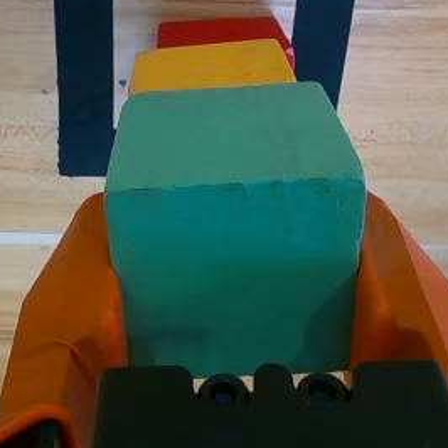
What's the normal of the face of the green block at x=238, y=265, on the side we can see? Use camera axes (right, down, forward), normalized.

x=0.05, y=0.53, z=-0.84

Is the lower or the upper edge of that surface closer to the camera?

The upper edge

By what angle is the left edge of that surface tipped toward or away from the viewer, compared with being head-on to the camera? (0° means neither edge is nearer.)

Toward the viewer by 4°

